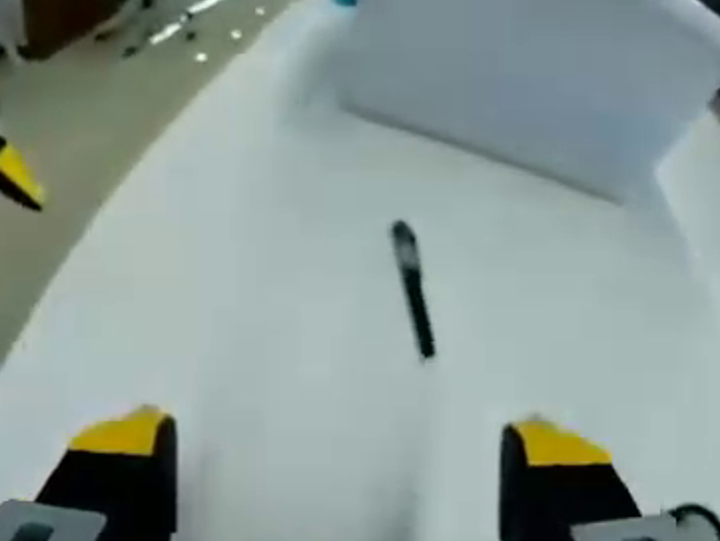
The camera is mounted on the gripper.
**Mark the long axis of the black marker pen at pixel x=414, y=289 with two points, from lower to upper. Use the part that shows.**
x=427, y=359 and x=399, y=220

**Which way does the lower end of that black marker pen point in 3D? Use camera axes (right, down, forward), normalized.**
(0.10, 0.81, -0.57)

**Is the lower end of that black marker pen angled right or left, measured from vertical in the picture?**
right

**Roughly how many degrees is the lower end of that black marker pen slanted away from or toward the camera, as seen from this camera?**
32° toward

